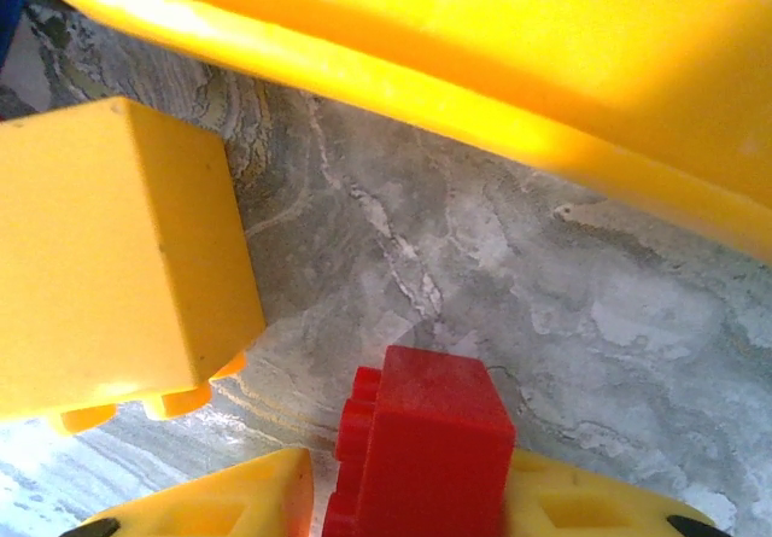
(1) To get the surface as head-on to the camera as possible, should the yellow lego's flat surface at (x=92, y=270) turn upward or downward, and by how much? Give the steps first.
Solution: Normal (right, down, forward): x=-0.03, y=0.11, z=-0.99
Result: turn it upward by 8°
